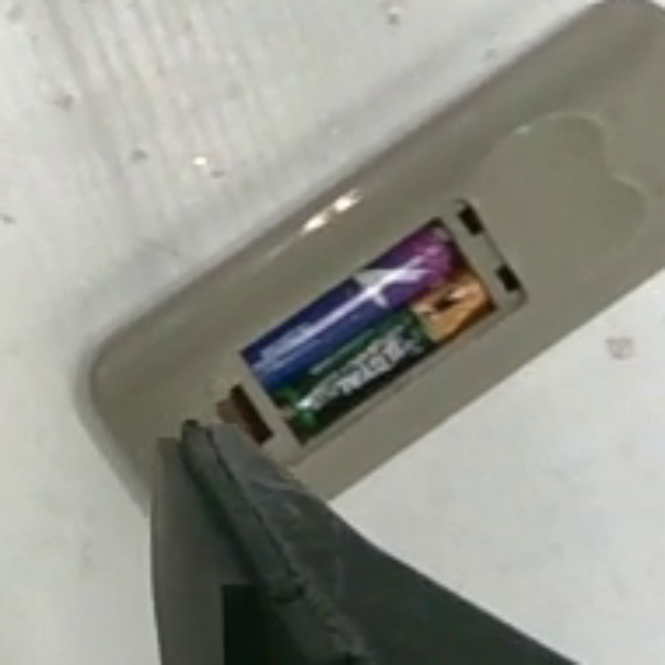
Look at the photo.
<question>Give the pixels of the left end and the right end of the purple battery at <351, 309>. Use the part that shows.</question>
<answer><253, 375> and <452, 241></answer>
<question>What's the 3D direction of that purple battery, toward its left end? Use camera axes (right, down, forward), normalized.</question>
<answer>[-0.81, 0.55, -0.17]</answer>
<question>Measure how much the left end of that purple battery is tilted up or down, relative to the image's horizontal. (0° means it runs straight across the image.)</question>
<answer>34° down</answer>
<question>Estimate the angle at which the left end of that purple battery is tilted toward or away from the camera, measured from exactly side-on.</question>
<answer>11° toward</answer>
